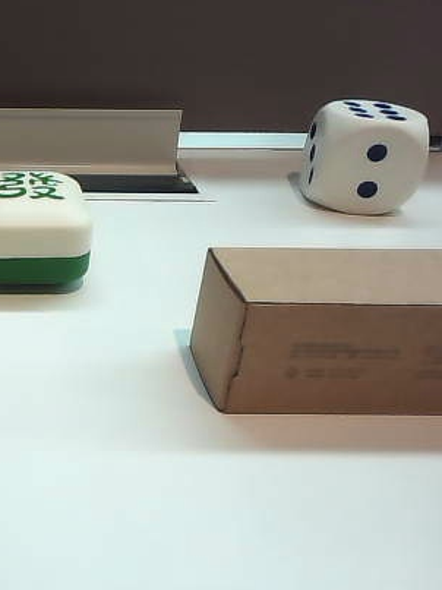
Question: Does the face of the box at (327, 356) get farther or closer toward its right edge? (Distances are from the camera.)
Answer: Farther

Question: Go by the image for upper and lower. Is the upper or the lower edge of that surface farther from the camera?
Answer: The lower edge

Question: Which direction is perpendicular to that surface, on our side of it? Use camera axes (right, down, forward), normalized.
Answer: [0.30, 0.47, -0.83]

